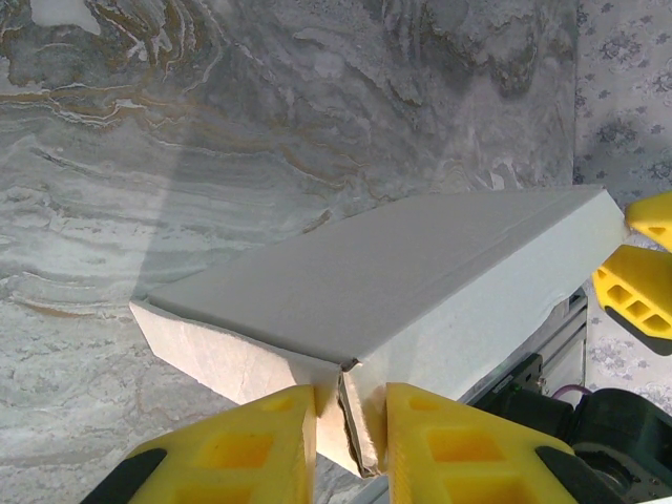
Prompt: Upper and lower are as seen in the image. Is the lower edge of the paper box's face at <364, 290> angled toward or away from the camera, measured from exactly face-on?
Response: Toward

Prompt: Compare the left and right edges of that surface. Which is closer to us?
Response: The right edge

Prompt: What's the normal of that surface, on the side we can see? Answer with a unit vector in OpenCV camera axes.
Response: [-0.20, -0.95, -0.26]

